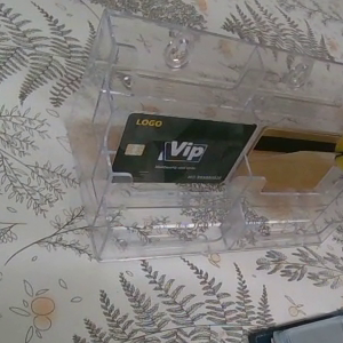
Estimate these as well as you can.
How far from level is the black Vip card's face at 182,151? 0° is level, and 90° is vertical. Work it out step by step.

Normal (right, down, forward): x=0.31, y=0.70, z=-0.64
Up: x=0.39, y=-0.56, z=-0.73
Result: 79°

